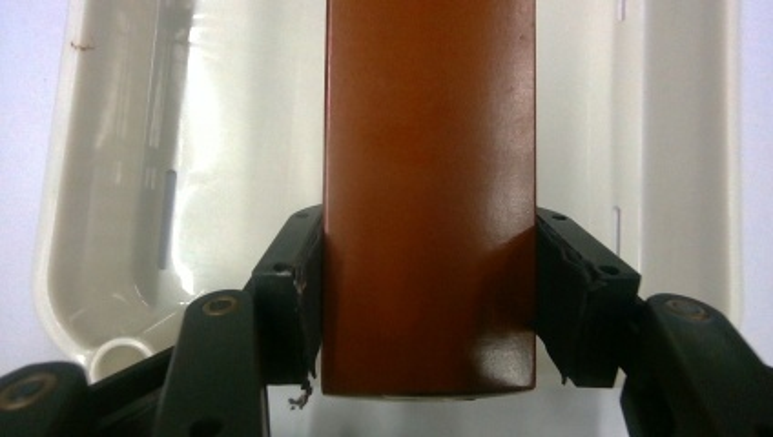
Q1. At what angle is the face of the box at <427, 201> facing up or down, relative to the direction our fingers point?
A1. Up by 19 deg.

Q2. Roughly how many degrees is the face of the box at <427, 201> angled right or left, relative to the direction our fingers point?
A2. Right by 1 deg.

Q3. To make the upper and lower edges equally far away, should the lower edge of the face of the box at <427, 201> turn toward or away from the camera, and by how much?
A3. Turn it away from the camera by 3 deg.

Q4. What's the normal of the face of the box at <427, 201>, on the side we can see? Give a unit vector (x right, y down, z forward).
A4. x=0.03, y=-0.01, z=-1.00

